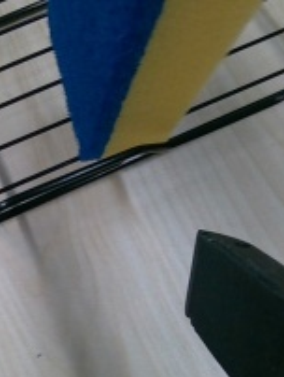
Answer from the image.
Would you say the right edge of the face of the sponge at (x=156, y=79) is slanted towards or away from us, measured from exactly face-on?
away
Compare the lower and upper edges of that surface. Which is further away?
lower
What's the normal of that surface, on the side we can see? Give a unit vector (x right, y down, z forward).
(0.22, 0.93, -0.31)
